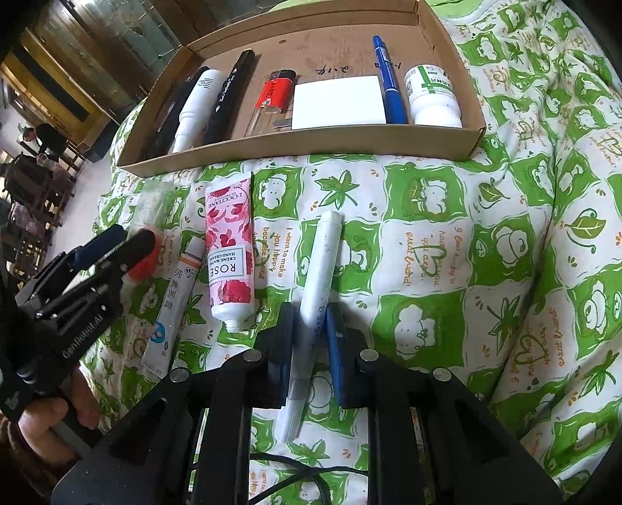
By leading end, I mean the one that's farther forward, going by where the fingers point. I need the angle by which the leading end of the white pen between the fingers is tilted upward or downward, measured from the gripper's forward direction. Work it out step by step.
Ends: upper [330, 209]; lower [286, 443]
Axis, lower to upper (right, down, forward): [0.18, -0.96, 0.20]
Fingers: [-0.01, -0.25, 0.97]
Result: 64 deg upward.
